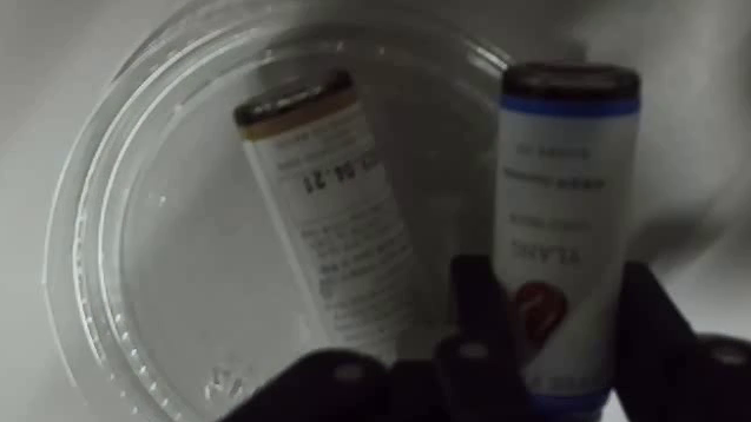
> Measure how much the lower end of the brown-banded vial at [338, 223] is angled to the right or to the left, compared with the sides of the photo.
19 deg to the right
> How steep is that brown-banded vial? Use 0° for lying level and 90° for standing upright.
4 deg
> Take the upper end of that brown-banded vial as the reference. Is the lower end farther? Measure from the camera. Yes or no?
yes
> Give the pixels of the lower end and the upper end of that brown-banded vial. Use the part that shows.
[387, 362] and [290, 83]
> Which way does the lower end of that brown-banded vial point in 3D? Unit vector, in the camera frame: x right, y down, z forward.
x=0.30, y=0.91, z=0.27
